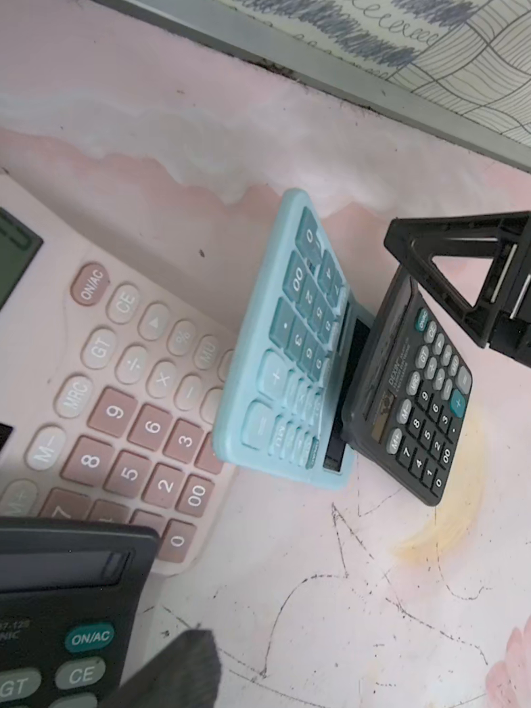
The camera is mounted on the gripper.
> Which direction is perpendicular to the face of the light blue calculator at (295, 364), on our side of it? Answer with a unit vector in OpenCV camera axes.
(0.88, 0.14, -0.45)
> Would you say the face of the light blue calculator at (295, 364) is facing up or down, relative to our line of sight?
down
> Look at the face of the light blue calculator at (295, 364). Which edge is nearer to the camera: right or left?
the left edge
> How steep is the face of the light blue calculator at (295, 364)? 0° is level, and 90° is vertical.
39°
